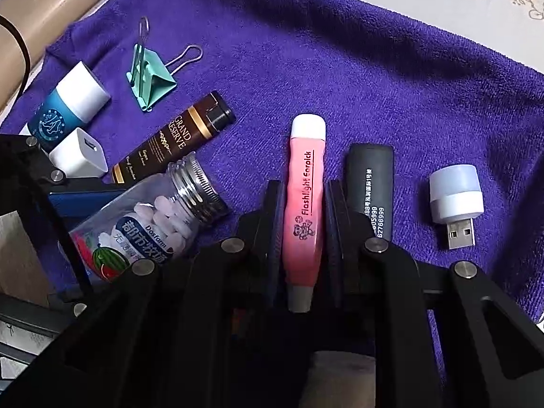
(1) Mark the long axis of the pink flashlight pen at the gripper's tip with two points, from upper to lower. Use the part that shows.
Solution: (308, 114) and (298, 312)
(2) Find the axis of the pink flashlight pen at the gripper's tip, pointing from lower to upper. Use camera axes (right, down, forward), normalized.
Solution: (0.09, -0.97, 0.25)
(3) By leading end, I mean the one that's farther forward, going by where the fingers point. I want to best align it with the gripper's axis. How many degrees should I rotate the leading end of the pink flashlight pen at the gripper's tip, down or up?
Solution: Turn it down by 43 degrees
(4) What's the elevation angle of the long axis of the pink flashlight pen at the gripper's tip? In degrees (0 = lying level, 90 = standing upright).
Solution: 1 degree
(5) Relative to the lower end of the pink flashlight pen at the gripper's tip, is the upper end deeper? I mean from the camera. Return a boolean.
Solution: True
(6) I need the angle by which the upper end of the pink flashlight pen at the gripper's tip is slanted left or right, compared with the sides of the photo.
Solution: Right by 3 degrees
